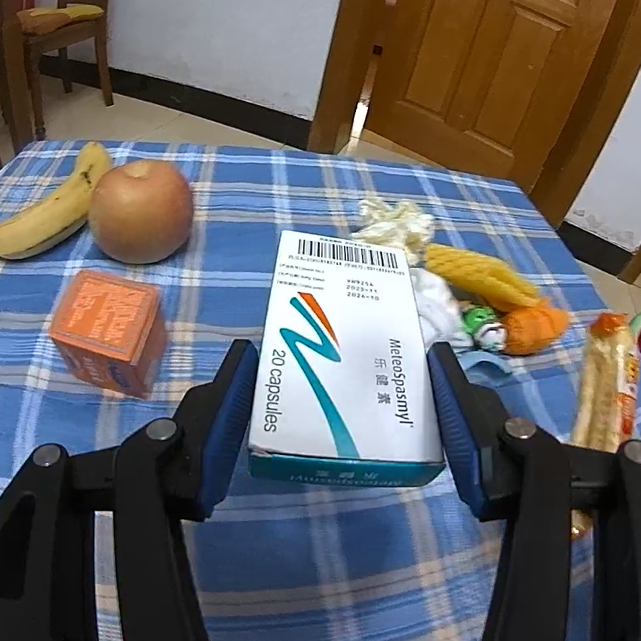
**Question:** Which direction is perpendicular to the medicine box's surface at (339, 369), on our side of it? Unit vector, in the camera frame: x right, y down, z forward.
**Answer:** [0.15, -0.64, -0.76]

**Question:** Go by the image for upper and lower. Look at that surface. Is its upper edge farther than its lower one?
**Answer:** yes

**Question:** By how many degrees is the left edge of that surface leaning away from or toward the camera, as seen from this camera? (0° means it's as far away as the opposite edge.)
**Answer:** 12° toward

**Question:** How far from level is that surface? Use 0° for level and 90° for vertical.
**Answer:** 2°

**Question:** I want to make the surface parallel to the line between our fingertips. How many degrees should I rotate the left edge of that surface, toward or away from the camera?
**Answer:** turn it 10° away from the camera

